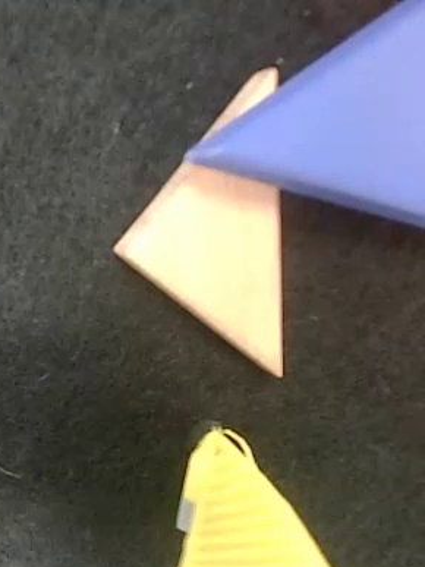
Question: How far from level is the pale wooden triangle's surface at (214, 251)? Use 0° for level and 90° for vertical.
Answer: 4 deg

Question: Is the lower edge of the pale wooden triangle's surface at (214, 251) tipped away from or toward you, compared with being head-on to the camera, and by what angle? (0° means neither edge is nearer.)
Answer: Away by 6 deg

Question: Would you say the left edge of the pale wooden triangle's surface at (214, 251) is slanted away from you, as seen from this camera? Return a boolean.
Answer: False

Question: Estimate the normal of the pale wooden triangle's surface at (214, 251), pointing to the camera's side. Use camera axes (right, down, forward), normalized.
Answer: [0.34, 0.15, -0.93]

